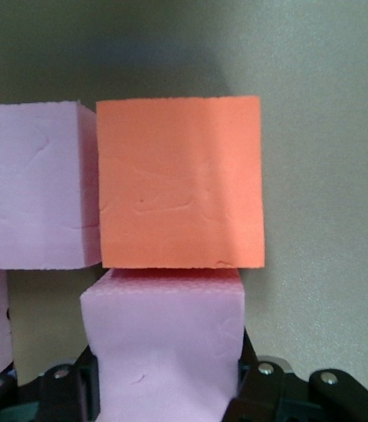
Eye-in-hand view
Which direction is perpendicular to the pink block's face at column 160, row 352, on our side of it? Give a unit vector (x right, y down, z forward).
x=-0.05, y=0.14, z=-0.99

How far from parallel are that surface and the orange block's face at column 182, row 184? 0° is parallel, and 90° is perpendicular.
7 degrees.

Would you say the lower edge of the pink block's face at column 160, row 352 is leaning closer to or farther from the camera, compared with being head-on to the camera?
Farther.

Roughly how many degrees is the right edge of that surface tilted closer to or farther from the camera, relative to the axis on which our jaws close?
Closer by 1 degree.

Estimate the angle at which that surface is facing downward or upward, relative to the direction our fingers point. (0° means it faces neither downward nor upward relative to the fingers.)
Down by 2 degrees.

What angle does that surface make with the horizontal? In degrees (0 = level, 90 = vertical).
8 degrees.

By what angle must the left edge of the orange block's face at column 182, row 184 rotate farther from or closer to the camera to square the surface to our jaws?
Turn it closer to the camera by 5 degrees.

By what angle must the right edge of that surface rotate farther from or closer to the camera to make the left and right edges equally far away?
Turn it farther from the camera by 7 degrees.

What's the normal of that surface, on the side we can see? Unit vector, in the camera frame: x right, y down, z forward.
x=-0.11, y=0.04, z=-0.99

